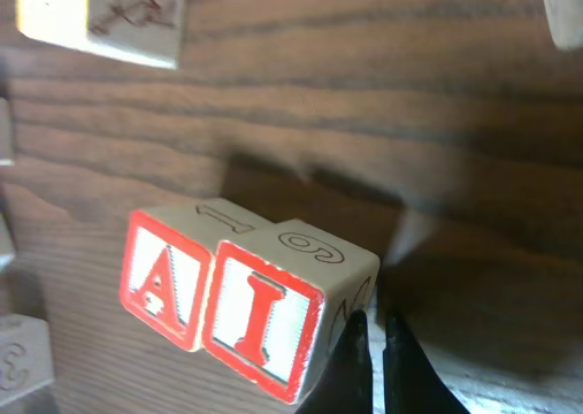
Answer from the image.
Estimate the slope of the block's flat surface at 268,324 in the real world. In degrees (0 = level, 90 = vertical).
4 degrees.

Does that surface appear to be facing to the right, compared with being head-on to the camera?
No.

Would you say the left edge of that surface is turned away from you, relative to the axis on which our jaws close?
Yes.

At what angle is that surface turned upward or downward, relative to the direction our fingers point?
21 degrees upward.

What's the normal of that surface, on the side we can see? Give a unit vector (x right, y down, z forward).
x=-0.53, y=0.06, z=-0.84

